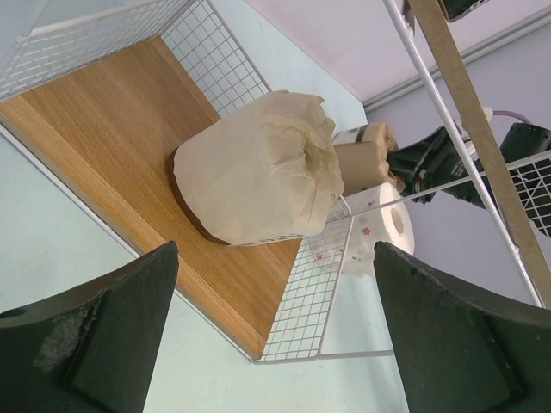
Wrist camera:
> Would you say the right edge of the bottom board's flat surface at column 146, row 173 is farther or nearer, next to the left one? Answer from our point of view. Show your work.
Normal (right, down, forward): x=0.77, y=-0.29, z=-0.57
Result: farther
